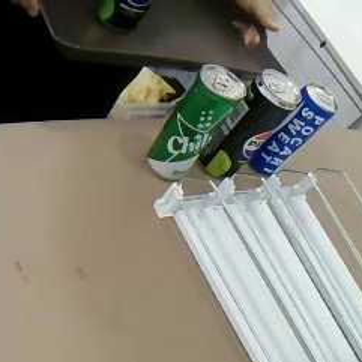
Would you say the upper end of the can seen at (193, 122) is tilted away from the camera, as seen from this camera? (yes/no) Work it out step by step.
Ends: upper (230, 71); lower (159, 175)
Axis, lower to upper (right, down, forward): [0.43, -0.64, -0.64]
Result: No
